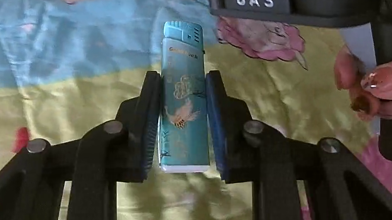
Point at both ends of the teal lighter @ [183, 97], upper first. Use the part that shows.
[181, 21] and [185, 172]
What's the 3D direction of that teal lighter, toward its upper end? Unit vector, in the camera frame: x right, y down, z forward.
(-0.04, -0.95, 0.30)
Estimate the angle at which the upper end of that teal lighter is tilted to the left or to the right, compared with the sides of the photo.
1° left
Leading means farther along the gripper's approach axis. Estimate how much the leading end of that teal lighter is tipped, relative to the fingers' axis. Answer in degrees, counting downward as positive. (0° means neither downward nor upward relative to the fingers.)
-35
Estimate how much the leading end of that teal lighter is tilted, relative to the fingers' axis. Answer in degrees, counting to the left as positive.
1
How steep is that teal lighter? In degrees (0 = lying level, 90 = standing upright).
5°
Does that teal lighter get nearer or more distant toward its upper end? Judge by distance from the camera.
More distant
